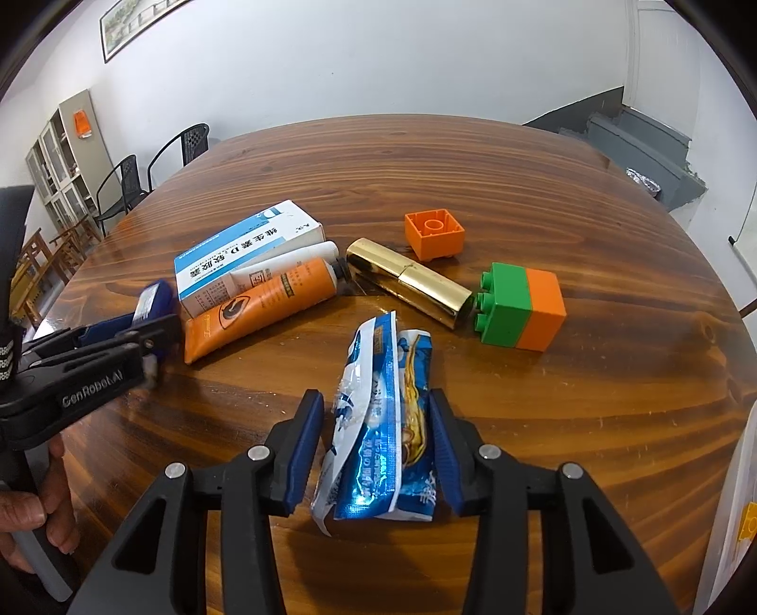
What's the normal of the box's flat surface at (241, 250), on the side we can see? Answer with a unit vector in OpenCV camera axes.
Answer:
x=-0.06, y=-0.66, z=-0.74
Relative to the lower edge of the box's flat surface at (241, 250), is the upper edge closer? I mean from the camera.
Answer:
No.
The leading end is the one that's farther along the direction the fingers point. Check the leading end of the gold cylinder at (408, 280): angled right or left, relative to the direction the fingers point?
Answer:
Left.
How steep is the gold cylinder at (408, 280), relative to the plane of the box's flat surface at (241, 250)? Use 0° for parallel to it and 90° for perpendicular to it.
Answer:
0 degrees.
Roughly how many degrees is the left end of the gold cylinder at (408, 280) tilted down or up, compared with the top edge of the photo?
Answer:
29 degrees up.
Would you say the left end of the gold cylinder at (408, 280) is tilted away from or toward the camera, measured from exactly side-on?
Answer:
Away.
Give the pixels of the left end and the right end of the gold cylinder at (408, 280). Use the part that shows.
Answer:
(347, 248) and (467, 315)
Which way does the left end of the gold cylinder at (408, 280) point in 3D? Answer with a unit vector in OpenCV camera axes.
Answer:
x=-0.73, y=-0.48, z=0.49
